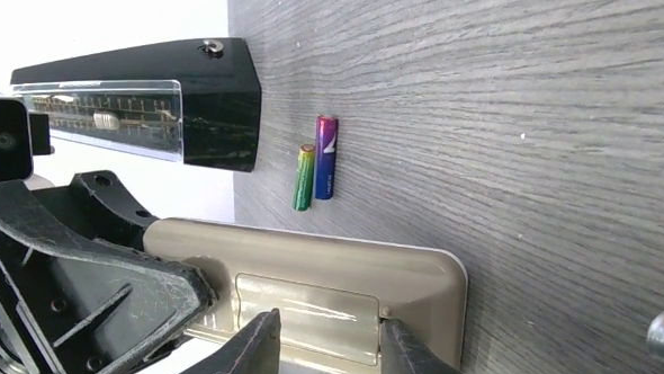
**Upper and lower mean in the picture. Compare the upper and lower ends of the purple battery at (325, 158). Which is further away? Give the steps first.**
Ends: upper (327, 116); lower (323, 199)
Axis, lower to upper (right, down, forward): (0.05, -0.96, -0.27)
Result: Lower.

